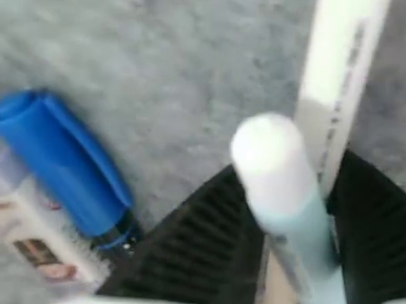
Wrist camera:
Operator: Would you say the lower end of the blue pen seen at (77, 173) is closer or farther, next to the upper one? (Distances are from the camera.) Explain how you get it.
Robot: Ends: lower (131, 253); upper (19, 89)
Axis, upper to lower (right, down, forward): [0.35, 0.74, 0.57]
Result: Farther.
